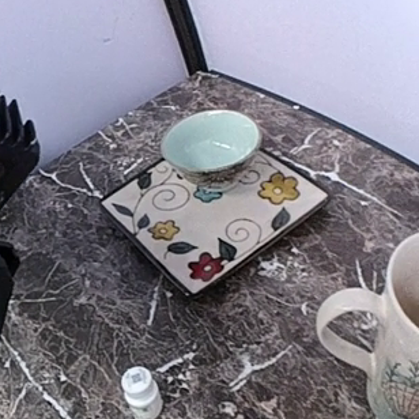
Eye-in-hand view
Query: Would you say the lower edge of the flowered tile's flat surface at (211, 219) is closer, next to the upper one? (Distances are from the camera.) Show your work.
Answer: Normal (right, down, forward): (-0.15, -0.73, -0.66)
Result: yes
